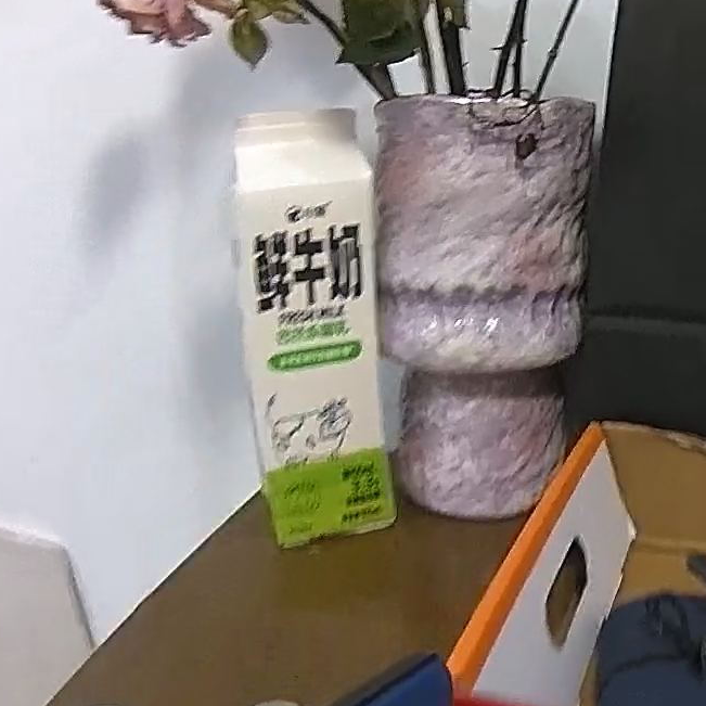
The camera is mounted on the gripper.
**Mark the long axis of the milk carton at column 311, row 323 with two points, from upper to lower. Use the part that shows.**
column 314, row 109 and column 327, row 538

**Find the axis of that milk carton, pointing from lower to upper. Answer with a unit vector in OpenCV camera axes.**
(-0.04, -0.97, -0.23)

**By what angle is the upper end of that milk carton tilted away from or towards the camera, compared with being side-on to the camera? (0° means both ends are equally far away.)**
12 deg towards the camera

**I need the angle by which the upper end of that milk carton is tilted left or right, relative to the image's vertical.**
2 deg left

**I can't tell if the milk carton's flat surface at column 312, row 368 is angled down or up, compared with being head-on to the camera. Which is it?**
down

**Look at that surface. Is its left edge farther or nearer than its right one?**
nearer

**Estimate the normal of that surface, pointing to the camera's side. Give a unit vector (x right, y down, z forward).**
(0.20, 0.23, -0.95)

